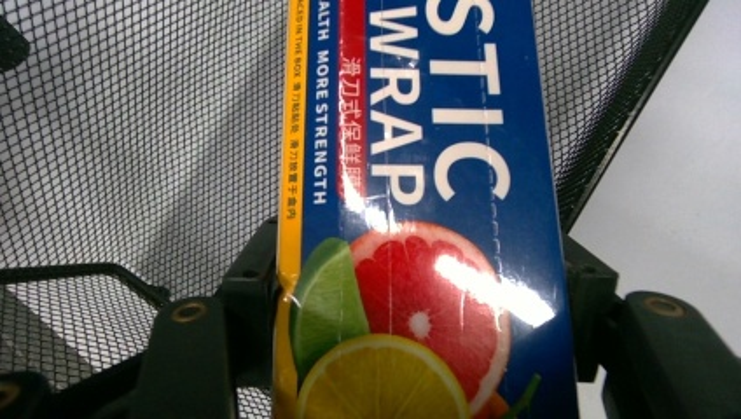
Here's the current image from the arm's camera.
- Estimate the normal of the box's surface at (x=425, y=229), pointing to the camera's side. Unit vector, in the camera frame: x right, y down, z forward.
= x=-0.02, y=-0.21, z=-0.98
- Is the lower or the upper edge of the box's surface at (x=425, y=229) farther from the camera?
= the upper edge
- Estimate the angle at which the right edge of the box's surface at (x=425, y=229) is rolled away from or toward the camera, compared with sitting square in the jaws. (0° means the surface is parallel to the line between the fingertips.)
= toward the camera by 2°
